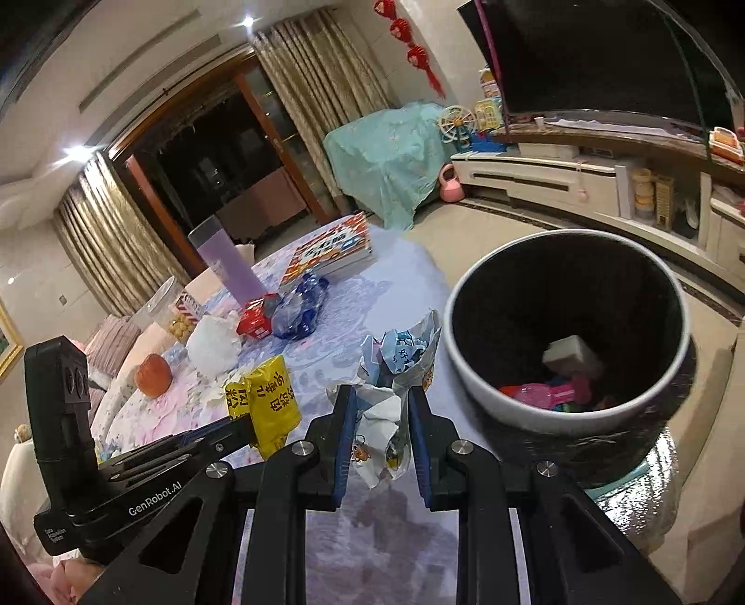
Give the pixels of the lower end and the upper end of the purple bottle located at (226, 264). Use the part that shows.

(255, 302) and (199, 224)

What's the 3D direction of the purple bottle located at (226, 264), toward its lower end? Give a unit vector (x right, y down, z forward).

(0.43, 0.75, 0.51)

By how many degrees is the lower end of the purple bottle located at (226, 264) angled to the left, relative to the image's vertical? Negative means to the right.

-36

